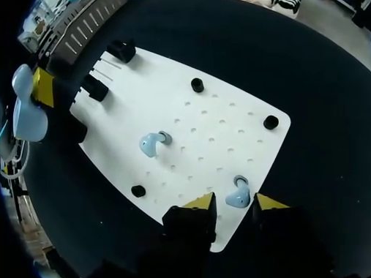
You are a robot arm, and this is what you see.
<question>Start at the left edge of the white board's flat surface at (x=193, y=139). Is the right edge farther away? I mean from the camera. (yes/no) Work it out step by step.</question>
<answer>Normal (right, down, forward): (-0.26, -0.17, -0.95)
Result: no</answer>
